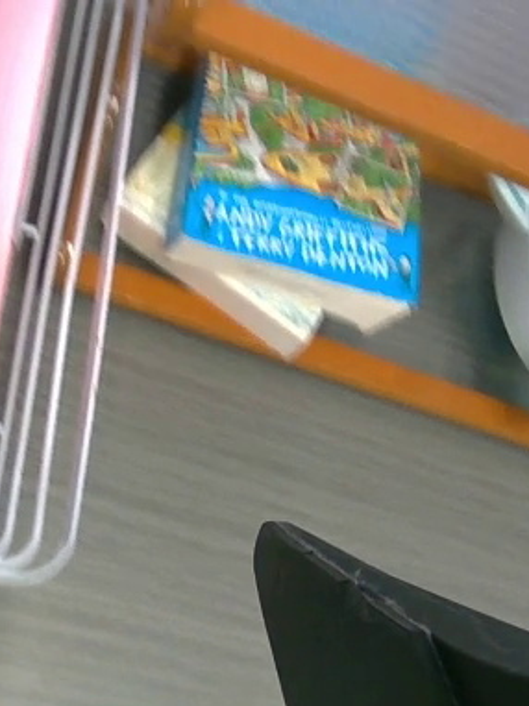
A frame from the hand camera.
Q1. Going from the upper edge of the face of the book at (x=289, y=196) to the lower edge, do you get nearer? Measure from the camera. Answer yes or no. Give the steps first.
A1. Normal (right, down, forward): (0.46, -0.37, -0.81)
Result: yes

